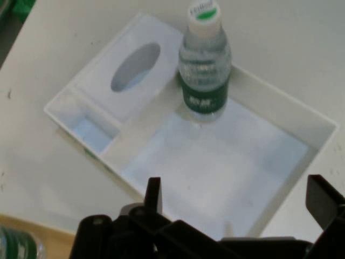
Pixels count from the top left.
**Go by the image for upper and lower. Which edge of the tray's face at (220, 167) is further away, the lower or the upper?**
upper

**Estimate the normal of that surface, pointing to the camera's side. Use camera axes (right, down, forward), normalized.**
[-0.12, -0.40, -0.91]

